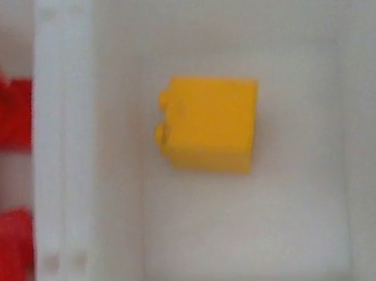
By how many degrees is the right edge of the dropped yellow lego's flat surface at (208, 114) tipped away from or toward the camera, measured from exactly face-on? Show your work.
Normal (right, down, forward): x=-0.10, y=-0.29, z=-0.95
Result: toward by 4°

